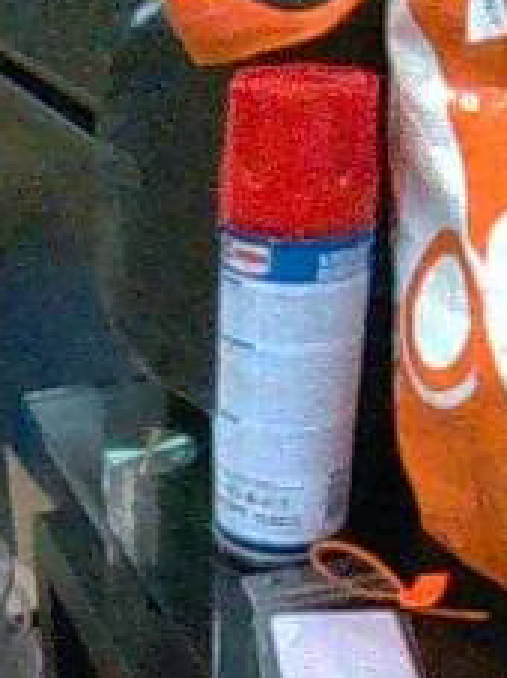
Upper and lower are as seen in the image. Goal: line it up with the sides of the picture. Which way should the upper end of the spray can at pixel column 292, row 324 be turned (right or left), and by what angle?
turn it left by 3 degrees
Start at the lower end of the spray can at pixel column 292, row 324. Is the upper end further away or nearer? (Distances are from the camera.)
nearer
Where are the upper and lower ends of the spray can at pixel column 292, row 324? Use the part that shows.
column 307, row 64 and column 278, row 564
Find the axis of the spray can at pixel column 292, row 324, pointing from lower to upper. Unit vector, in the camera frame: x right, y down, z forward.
(0.03, -0.93, -0.37)
